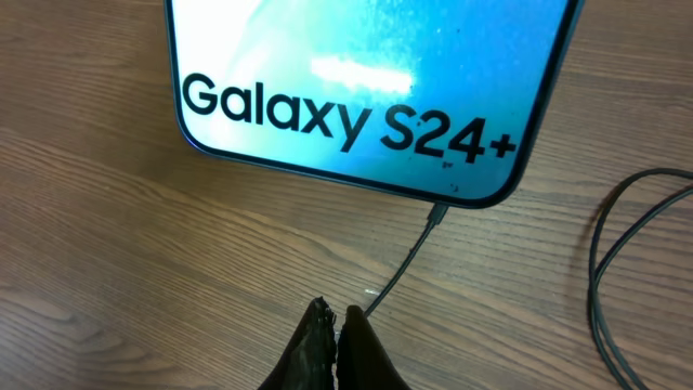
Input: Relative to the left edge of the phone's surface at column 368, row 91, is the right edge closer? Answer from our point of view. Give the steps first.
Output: Normal (right, down, forward): (-0.27, 0.41, -0.87)
Result: yes
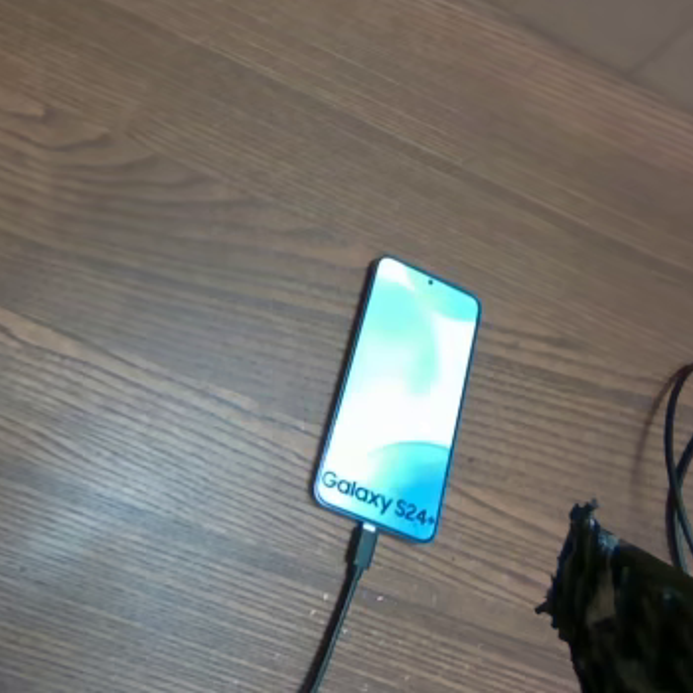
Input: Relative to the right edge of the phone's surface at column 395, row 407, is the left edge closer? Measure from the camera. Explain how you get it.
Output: Normal (right, down, forward): (0.44, -0.27, -0.86)
Result: yes
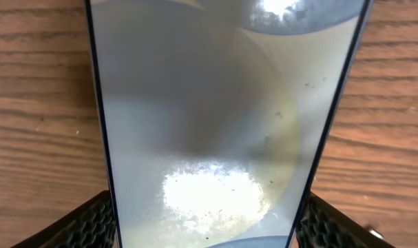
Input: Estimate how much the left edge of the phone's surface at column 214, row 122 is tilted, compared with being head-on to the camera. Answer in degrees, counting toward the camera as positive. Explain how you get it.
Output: Normal (right, down, forward): (0.02, 0.44, -0.90)
Result: 3
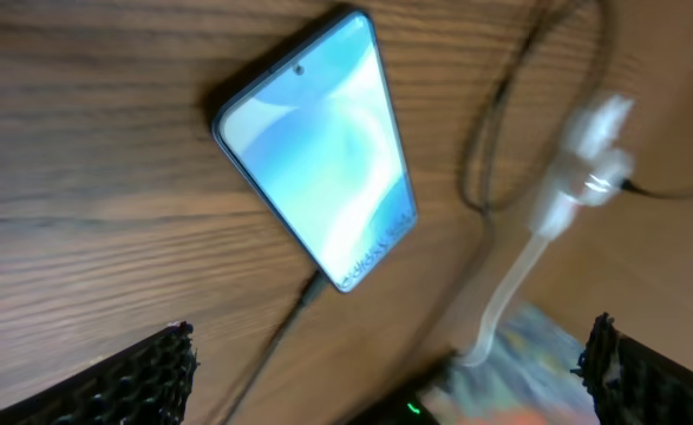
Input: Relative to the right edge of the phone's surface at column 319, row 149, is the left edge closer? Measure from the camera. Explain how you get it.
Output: Normal (right, down, forward): (0.63, 0.53, -0.57)
Result: yes
